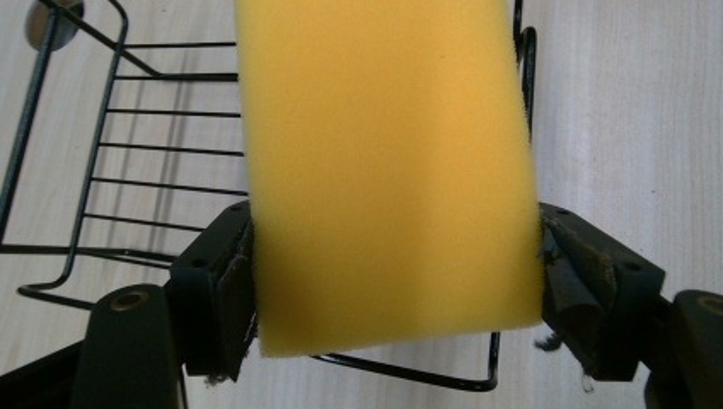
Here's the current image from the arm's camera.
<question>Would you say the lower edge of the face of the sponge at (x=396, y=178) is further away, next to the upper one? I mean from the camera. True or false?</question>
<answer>false</answer>
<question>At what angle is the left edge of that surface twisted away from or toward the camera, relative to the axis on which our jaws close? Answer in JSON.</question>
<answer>{"direction": "toward", "degrees": 1}</answer>
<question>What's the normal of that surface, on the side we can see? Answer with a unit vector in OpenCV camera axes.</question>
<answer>[0.02, -0.08, -1.00]</answer>
